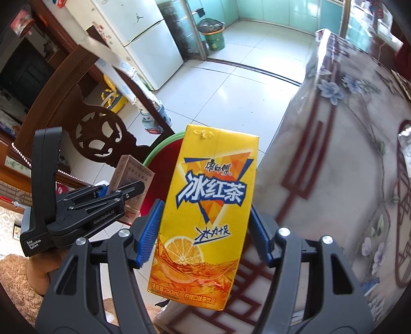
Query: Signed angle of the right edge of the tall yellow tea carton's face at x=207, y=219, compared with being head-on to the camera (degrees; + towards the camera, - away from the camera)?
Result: 2
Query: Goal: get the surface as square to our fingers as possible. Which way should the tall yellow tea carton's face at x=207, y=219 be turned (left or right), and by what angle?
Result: turn it right by 4°
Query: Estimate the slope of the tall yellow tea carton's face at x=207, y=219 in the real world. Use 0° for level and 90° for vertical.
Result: 12°
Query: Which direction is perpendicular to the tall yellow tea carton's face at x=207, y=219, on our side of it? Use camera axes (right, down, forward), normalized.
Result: [-0.05, -0.29, -0.95]
